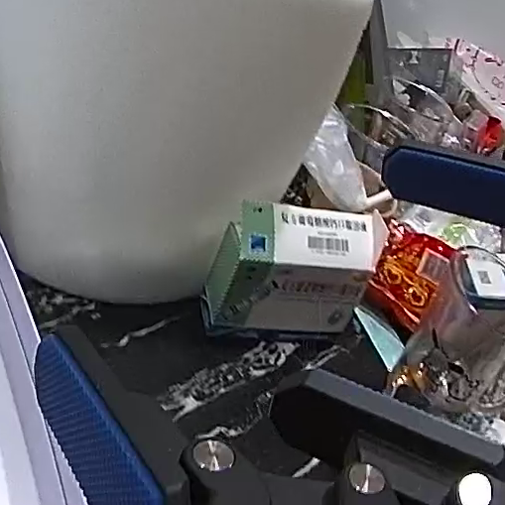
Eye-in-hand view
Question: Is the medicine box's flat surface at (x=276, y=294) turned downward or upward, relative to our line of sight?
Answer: downward

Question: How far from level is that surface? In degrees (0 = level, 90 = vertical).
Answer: 89°

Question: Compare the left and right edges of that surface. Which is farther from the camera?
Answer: the right edge

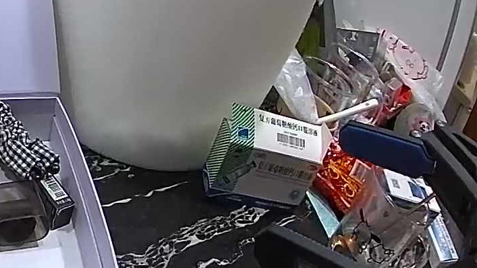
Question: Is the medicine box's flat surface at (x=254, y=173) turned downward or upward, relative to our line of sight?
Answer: downward

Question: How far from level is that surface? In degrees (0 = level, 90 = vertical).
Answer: 89°

